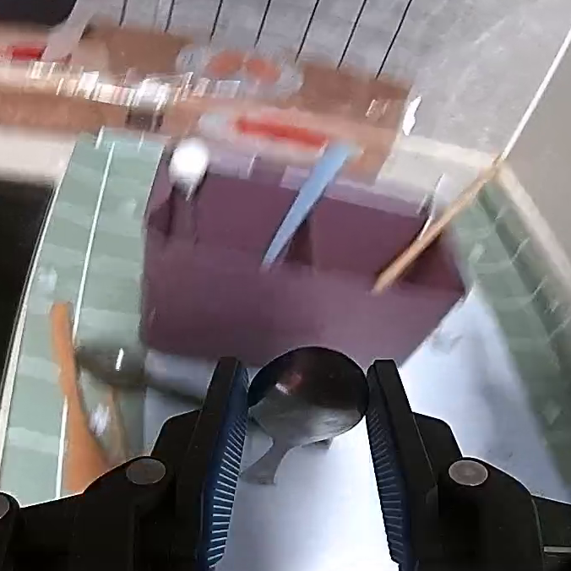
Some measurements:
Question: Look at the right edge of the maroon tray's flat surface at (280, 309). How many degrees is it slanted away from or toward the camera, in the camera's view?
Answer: Away by 1 deg

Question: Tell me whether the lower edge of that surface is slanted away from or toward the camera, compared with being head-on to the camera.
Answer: Away

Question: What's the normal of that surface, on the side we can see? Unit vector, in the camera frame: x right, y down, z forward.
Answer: (0.01, 0.77, -0.64)

